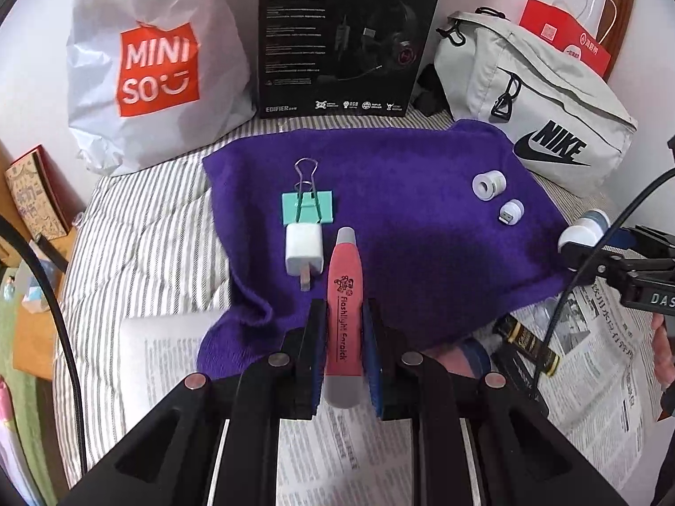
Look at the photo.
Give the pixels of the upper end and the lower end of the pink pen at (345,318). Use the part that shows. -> (346,227) and (344,408)
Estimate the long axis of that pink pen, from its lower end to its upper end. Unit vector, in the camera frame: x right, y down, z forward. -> [0.02, -0.89, 0.46]
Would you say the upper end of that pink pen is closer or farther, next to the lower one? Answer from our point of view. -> farther
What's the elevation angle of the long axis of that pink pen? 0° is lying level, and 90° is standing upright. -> 4°
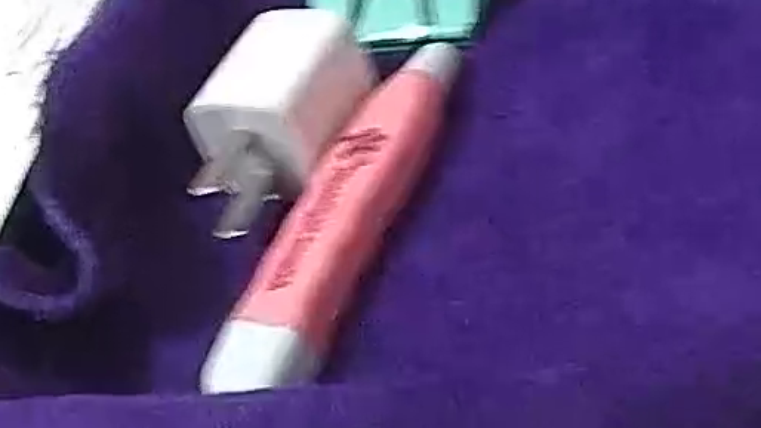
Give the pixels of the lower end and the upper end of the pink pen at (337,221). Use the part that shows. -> (240,411) and (450,40)
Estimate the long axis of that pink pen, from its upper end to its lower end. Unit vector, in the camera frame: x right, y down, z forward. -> [-0.41, 0.74, -0.54]
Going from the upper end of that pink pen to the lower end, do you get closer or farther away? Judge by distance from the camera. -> closer
